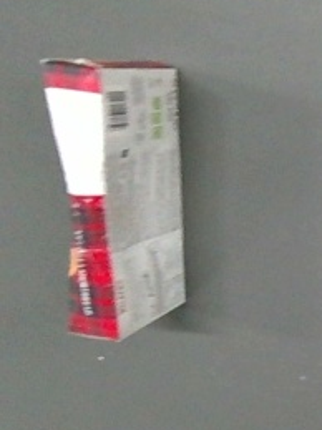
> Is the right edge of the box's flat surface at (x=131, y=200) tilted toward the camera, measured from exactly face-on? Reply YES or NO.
NO
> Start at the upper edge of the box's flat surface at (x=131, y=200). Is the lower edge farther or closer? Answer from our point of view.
farther
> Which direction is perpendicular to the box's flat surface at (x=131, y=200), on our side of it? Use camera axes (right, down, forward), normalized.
(0.85, 0.12, -0.52)
